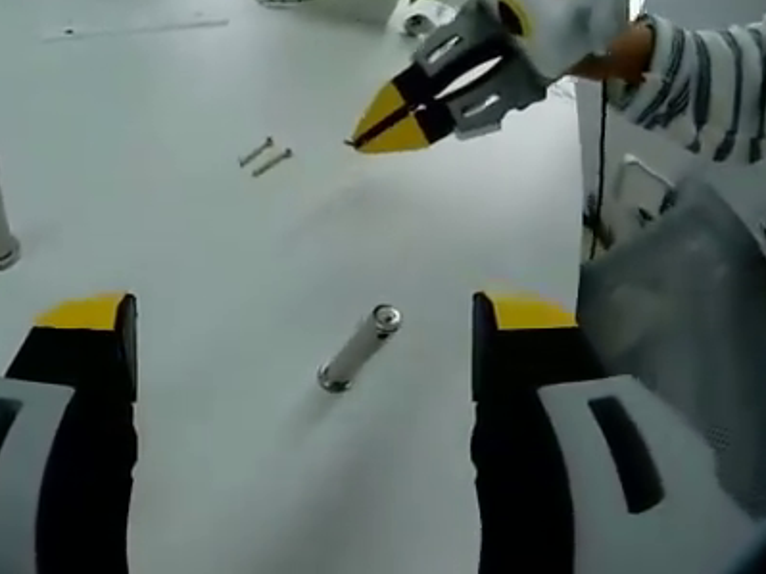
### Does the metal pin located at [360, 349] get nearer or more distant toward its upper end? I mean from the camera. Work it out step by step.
Ends: upper [394, 307]; lower [324, 389]
Axis, lower to upper (right, down, forward): x=0.41, y=-0.60, z=-0.69
Result: nearer

